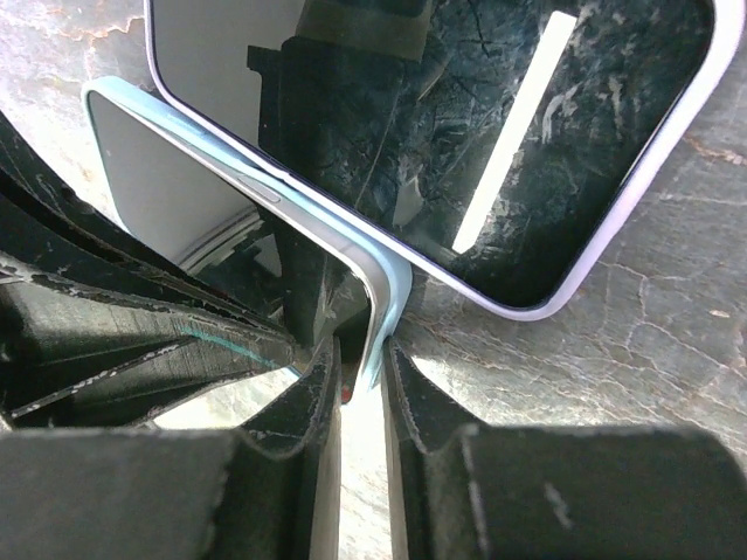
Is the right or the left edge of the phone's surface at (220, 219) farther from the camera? Left
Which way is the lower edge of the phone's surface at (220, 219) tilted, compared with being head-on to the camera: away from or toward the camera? Away
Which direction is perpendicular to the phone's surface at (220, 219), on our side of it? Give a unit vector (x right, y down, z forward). x=-0.60, y=0.46, z=-0.66
